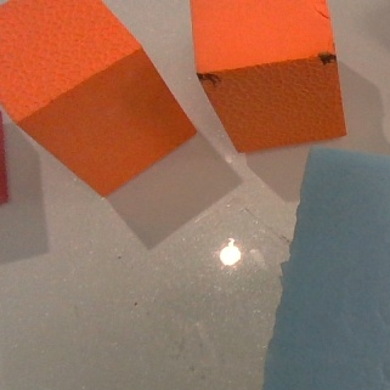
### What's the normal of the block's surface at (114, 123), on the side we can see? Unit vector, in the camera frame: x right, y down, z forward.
(0.53, 0.66, -0.53)

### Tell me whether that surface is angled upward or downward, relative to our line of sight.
down

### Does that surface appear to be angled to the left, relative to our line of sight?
no

